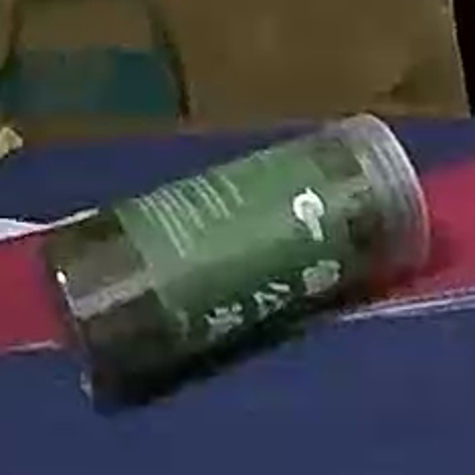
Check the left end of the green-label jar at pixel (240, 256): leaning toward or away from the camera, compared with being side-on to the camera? Toward the camera.
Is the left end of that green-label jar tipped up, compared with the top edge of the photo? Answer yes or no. No.
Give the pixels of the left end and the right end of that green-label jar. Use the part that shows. (63, 331) and (420, 182)
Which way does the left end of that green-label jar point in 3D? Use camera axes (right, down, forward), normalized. (-0.89, 0.35, -0.30)
